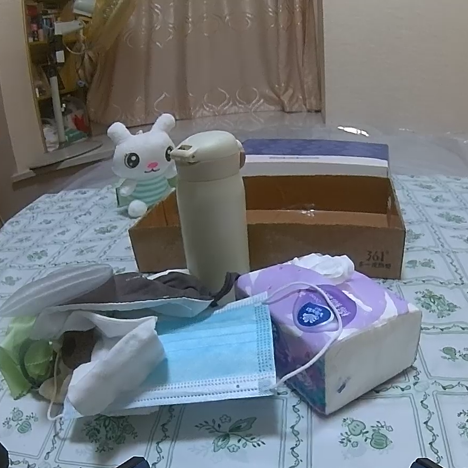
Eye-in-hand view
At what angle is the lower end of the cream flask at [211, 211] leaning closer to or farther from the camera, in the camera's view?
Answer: farther from the camera by 19°
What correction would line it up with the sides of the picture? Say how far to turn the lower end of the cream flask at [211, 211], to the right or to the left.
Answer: turn it to the left by 6°
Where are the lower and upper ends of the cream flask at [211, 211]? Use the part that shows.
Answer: [220, 292] and [203, 131]
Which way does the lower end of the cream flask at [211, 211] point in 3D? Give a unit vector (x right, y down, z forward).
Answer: x=0.08, y=0.92, z=0.37
